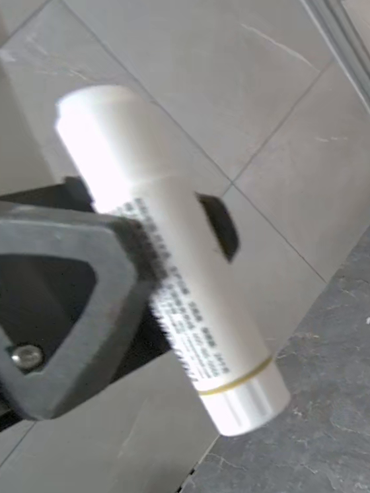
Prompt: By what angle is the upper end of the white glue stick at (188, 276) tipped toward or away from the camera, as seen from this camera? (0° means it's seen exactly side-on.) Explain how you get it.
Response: Ends: upper (94, 86); lower (262, 425)
Axis, lower to upper (right, down, forward): x=-0.40, y=-0.92, z=0.01
Result: Toward by 3 degrees.

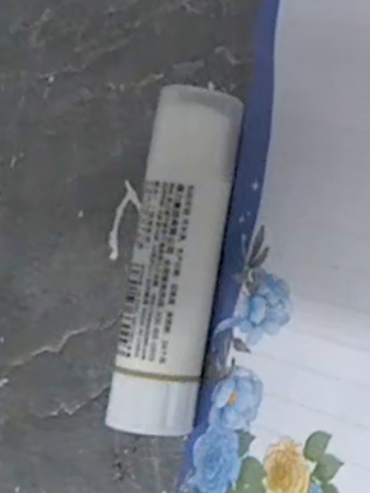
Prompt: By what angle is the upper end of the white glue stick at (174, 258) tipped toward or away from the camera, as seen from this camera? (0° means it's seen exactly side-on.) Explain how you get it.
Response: Ends: upper (201, 88); lower (145, 435)
Axis, lower to upper (right, down, forward): x=0.15, y=-0.99, z=0.02
Result: Away by 1 degree.

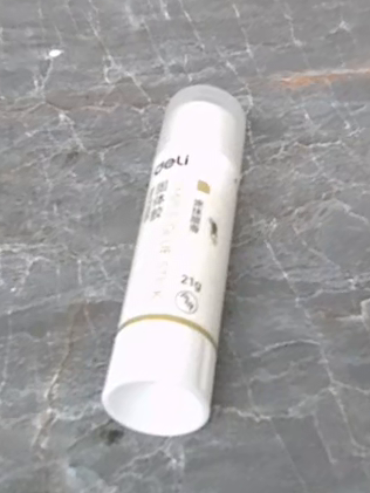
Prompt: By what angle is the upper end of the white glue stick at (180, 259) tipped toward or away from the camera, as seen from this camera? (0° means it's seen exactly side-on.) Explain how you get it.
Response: Ends: upper (209, 86); lower (151, 435)
Axis, lower to upper (right, down, forward): x=0.13, y=-0.76, z=0.64
Result: Away by 41 degrees.

